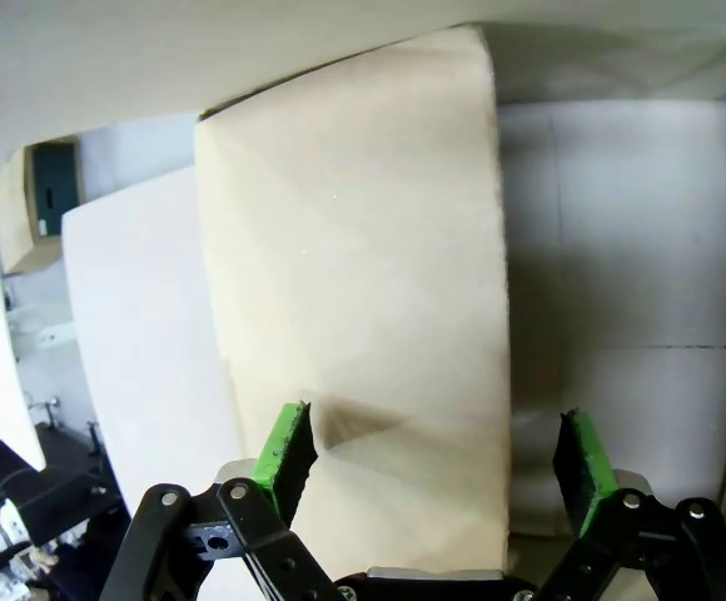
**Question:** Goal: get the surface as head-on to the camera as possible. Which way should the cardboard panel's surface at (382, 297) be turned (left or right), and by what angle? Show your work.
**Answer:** Normal (right, down, forward): x=-0.52, y=0.21, z=-0.83
Result: Turn it 30° right

